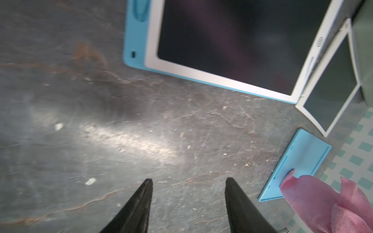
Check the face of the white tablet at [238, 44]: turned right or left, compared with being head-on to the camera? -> right
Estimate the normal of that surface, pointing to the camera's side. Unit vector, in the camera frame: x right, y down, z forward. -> x=0.41, y=0.37, z=-0.84
